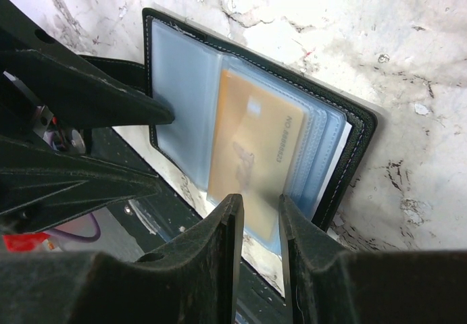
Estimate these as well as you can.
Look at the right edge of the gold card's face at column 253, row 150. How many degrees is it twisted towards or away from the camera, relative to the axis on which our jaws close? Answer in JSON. {"direction": "towards", "degrees": 40}
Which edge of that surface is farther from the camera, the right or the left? the left edge
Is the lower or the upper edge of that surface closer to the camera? the upper edge
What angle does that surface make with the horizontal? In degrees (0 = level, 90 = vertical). 1 degree
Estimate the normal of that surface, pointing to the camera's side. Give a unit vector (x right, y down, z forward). (-0.72, 0.31, -0.62)
